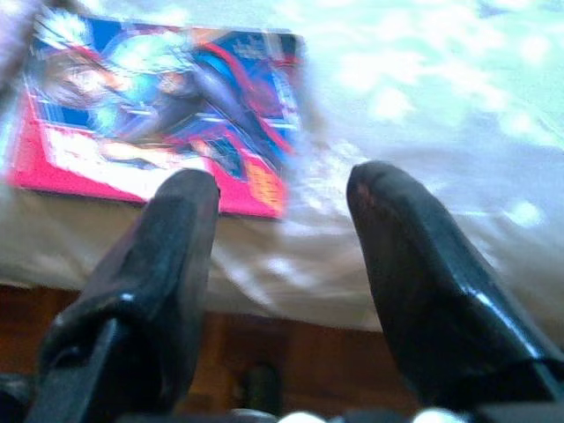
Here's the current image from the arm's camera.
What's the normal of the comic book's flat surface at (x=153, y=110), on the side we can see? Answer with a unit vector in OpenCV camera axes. [-0.01, -0.14, -0.99]
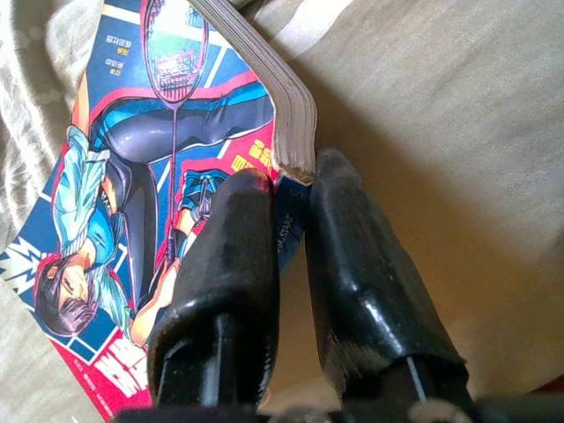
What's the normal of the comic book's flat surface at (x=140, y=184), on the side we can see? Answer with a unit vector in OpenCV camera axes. [-0.53, 0.08, -0.84]
